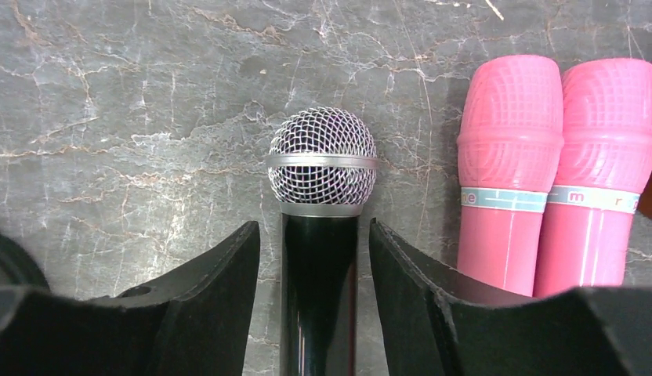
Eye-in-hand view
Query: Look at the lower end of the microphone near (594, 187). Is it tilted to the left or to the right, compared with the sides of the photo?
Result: To the left
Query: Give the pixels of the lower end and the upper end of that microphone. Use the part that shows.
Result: (566, 305) and (627, 57)
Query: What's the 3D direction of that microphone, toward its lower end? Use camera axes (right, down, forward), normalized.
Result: [-0.13, 0.98, 0.13]
